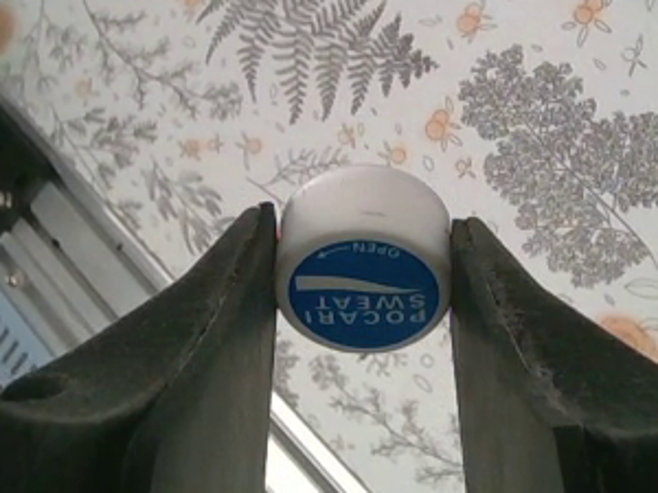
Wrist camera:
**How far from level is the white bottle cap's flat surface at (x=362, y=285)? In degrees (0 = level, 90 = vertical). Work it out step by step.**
Normal (right, down, forward): (-0.03, 0.56, -0.83)
Up: (-0.43, -0.07, -0.90)
Result: 44°

